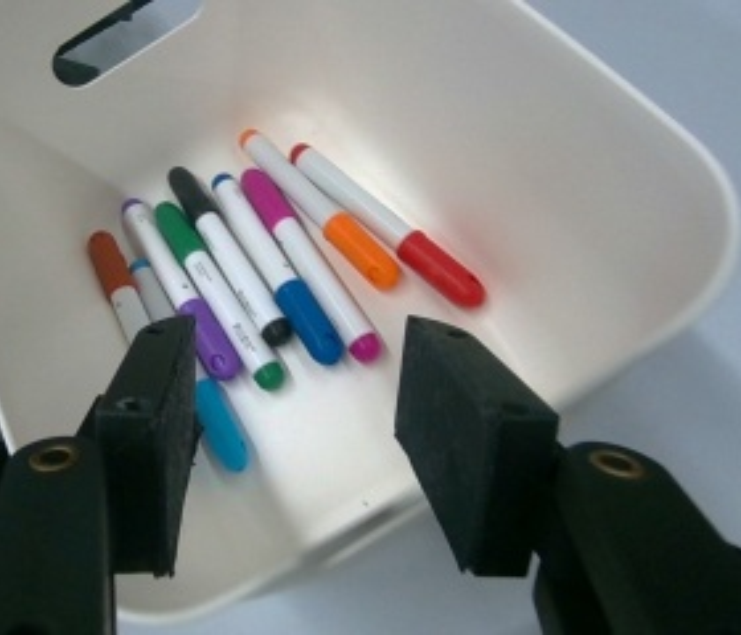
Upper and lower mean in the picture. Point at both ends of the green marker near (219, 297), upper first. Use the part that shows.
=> (161, 205) and (277, 388)
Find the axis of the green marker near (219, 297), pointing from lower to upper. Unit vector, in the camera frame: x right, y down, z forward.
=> [-0.57, -0.74, 0.36]
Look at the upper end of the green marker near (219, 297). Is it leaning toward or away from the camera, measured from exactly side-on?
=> Away.
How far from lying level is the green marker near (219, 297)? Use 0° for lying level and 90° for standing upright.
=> 3°.
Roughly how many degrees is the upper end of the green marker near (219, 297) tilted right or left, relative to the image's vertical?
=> Left by 32°.
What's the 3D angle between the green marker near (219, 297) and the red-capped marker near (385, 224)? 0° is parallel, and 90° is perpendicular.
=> 8°.
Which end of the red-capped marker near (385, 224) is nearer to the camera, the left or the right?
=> Right.
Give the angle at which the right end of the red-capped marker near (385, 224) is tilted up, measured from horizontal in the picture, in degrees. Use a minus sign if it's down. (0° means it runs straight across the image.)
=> -40
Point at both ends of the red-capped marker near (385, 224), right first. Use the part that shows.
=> (480, 302) and (293, 148)
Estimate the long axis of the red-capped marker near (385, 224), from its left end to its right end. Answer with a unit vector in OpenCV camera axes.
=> [0.67, 0.66, -0.34]
